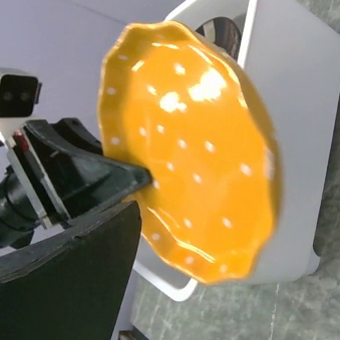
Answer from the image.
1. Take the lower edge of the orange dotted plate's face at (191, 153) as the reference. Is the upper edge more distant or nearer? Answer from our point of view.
nearer
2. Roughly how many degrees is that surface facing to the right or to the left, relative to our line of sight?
50 degrees left
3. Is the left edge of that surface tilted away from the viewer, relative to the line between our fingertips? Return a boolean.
true
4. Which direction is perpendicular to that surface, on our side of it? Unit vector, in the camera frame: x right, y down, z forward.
[-0.77, 0.29, -0.56]
